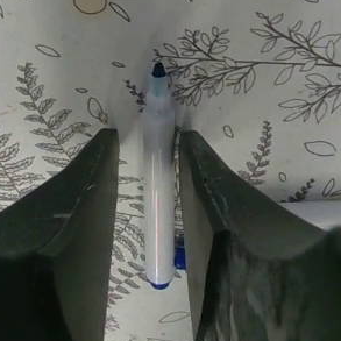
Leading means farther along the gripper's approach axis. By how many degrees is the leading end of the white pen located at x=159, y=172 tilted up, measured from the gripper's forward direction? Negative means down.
65
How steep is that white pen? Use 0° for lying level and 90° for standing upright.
4°.
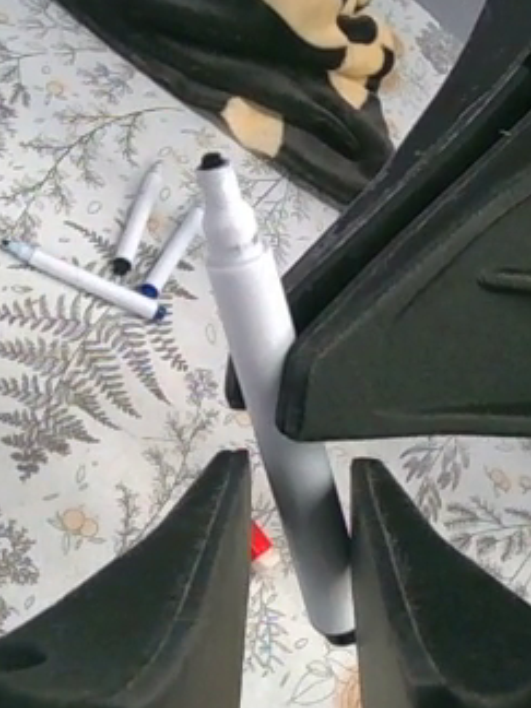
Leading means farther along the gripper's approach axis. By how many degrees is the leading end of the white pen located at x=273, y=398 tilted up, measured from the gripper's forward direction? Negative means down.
70
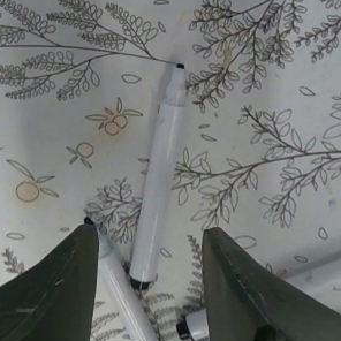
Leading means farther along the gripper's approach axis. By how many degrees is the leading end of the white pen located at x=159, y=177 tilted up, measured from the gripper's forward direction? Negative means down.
58
